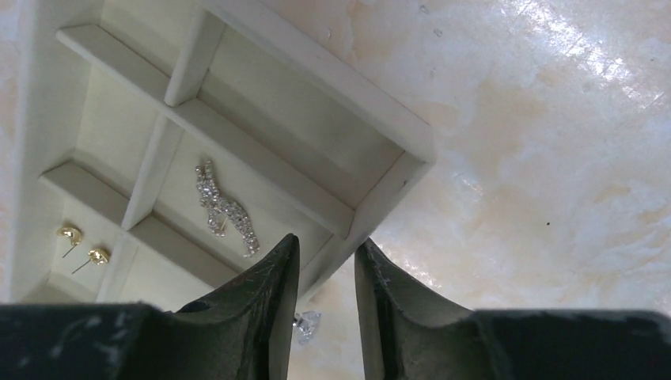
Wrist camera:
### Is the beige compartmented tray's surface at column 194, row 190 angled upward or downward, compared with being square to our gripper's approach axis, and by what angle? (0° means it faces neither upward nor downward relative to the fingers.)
22 deg upward

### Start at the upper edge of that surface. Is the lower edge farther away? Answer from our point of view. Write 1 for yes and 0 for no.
1

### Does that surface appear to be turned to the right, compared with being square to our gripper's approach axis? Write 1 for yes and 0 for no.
0

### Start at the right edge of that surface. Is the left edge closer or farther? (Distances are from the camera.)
farther

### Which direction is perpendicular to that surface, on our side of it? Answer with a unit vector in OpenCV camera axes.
(-0.21, 0.45, -0.87)

